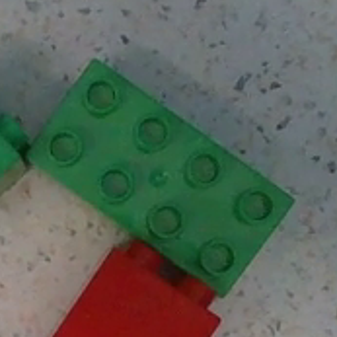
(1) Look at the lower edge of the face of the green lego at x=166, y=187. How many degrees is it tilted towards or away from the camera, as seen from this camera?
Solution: 5° towards
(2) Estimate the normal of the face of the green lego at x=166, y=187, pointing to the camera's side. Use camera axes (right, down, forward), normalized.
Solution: (0.13, -0.11, -0.99)
